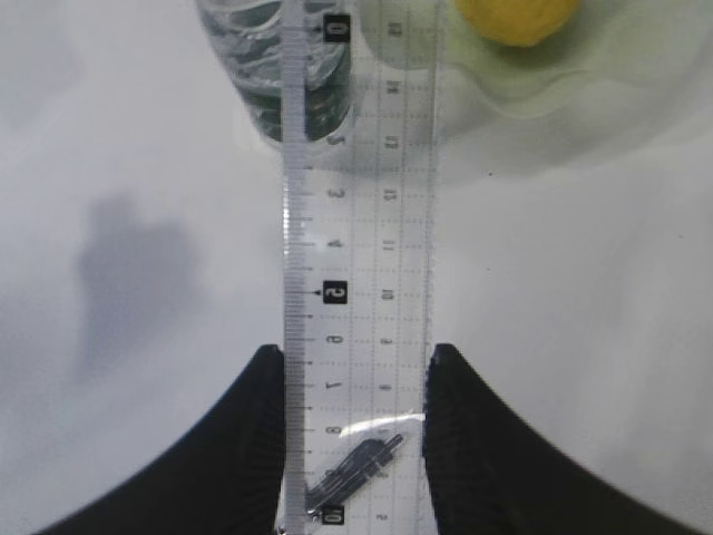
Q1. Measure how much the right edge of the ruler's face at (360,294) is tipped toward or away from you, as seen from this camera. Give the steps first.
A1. Normal (right, down, forward): x=0.10, y=0.19, z=-0.98
Result: 6 degrees away from me

